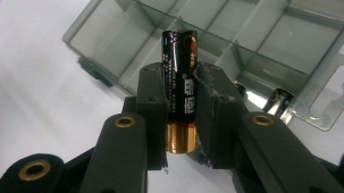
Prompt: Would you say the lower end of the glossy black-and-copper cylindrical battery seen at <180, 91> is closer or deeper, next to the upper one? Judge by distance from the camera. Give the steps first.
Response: Ends: lower <182, 152>; upper <178, 30>
Axis, upper to lower (right, down, forward): [0.03, 0.98, 0.22]
Result: deeper

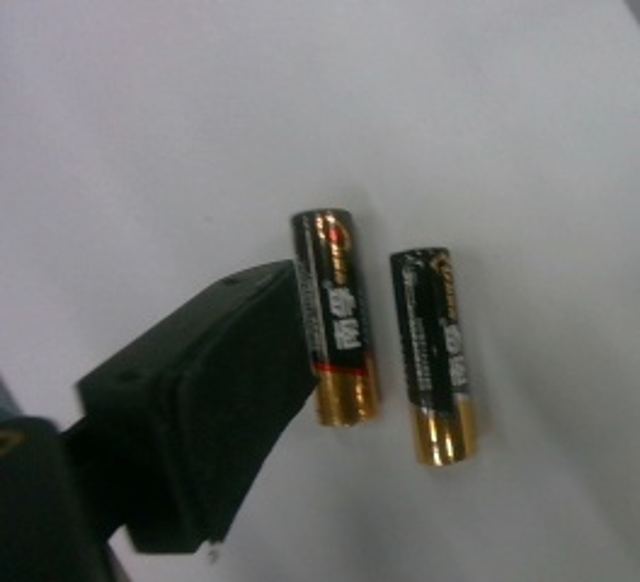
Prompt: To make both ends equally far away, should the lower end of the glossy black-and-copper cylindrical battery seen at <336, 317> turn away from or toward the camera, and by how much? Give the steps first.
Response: Ends: lower <355, 423>; upper <316, 210>
Axis, upper to lower (right, down, forward): [0.17, 0.98, -0.08]
Result: turn it away from the camera by 2 deg

